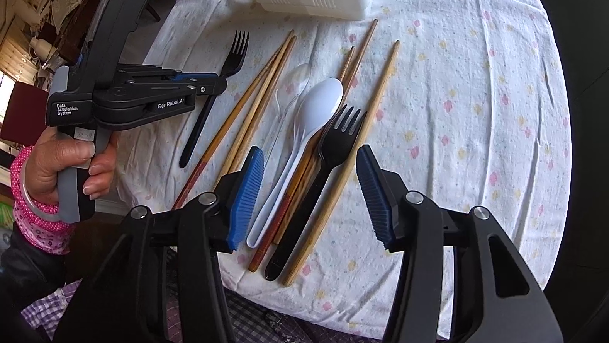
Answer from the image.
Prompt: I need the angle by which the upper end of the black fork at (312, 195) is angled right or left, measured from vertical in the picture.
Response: right by 26 deg

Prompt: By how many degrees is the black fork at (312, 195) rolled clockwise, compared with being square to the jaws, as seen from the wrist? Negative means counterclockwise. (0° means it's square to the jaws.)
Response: 27

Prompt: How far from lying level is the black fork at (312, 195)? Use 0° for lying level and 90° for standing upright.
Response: 4 deg

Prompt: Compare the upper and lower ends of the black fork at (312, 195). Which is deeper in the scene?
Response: lower

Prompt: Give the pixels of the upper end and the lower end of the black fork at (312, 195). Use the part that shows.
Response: (353, 106) and (267, 280)

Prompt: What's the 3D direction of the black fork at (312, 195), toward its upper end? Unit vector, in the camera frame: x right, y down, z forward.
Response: (0.42, -0.90, -0.11)

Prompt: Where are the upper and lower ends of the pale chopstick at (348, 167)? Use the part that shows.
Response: (398, 40) and (284, 285)

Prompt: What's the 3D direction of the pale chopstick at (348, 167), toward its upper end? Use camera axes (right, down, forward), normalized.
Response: (0.44, -0.90, -0.05)

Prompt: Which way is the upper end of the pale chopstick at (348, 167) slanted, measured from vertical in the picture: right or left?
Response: right

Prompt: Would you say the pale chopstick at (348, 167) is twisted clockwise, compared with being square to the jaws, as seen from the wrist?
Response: yes

